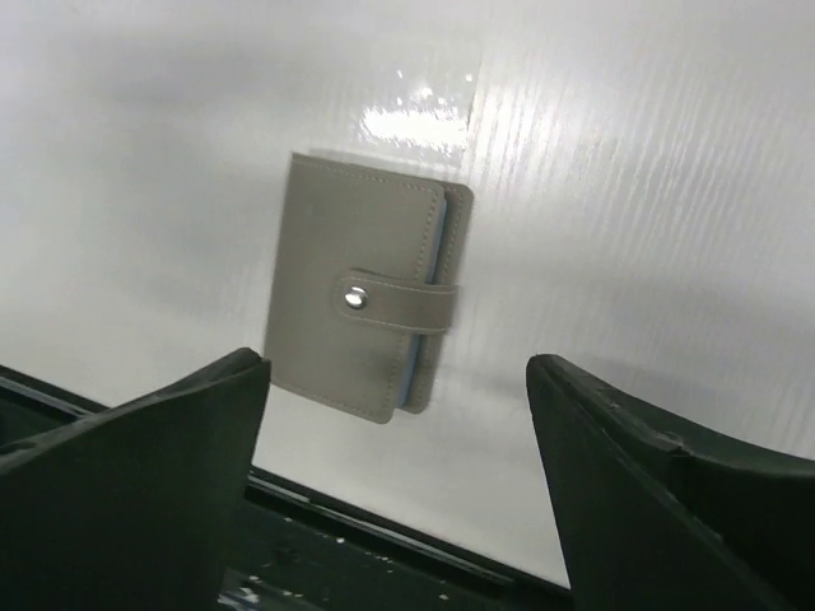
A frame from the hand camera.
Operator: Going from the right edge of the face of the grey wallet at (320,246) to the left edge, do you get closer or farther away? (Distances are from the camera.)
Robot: farther away
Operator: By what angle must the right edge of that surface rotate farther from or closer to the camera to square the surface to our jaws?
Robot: turn it farther from the camera by 16°
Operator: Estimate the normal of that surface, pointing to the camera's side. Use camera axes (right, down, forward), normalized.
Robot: x=-0.27, y=0.10, z=-0.96
